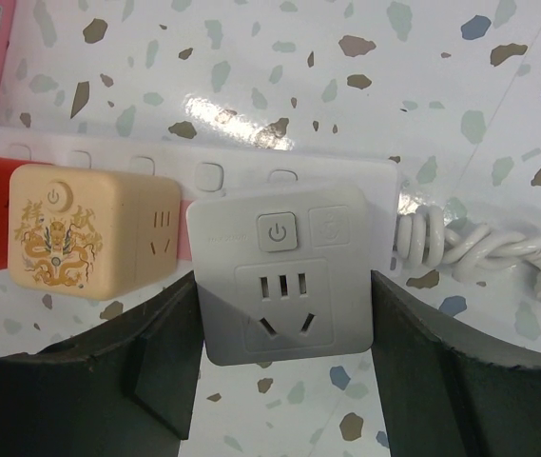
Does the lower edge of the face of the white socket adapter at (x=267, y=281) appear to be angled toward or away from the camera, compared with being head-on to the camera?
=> away
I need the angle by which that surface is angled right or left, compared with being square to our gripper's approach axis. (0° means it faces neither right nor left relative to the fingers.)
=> 1° right
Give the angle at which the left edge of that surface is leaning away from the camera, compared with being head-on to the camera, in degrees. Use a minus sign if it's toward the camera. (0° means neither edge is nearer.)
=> 3
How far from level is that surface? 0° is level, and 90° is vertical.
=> 13°
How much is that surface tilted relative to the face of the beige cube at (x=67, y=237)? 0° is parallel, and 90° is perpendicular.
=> 13°
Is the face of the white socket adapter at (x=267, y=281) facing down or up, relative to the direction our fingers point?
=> up
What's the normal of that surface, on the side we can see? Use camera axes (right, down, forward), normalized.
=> (-0.05, 0.19, -0.98)
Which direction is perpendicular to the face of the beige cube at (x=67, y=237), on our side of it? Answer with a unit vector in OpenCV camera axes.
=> (-0.23, 0.06, -0.97)
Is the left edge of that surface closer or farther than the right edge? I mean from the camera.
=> farther
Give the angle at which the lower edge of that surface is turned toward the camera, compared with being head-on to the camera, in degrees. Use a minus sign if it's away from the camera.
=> -6
